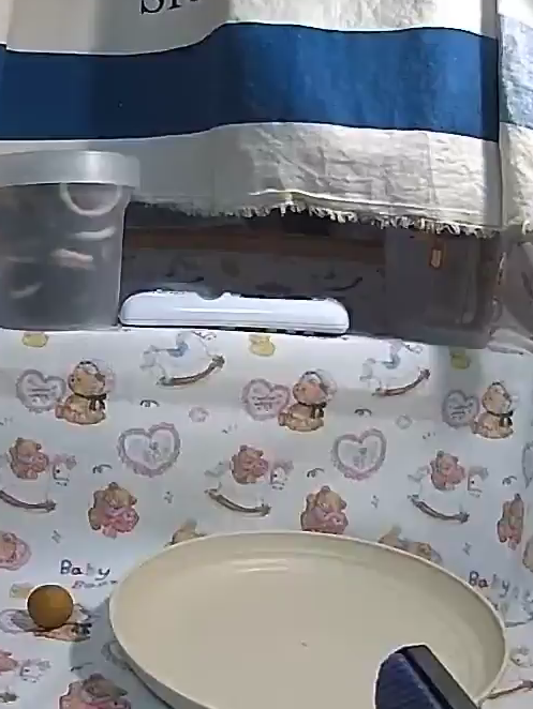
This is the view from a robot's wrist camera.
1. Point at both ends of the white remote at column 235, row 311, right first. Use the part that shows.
column 349, row 319 and column 120, row 307
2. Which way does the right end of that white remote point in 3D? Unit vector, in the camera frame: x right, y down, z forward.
x=1.00, y=0.05, z=0.06
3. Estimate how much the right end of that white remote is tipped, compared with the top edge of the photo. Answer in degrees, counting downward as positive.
3
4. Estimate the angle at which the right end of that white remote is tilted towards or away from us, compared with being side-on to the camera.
0°.
